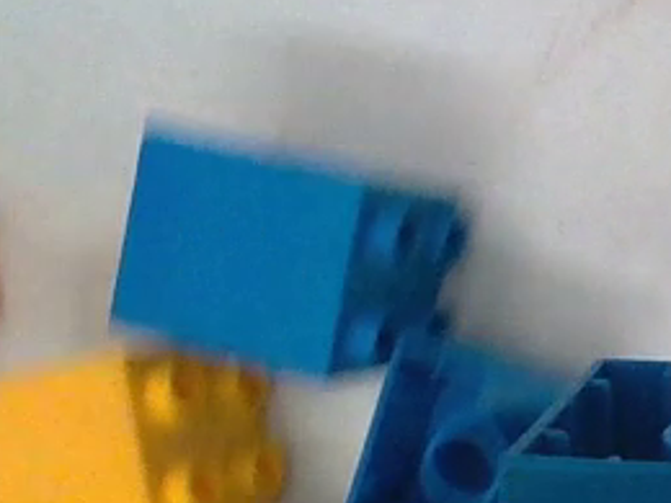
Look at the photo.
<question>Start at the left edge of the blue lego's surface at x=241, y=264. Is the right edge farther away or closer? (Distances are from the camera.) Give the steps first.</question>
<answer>Normal (right, down, forward): [-0.52, -0.02, -0.85]
Result: Closer.</answer>
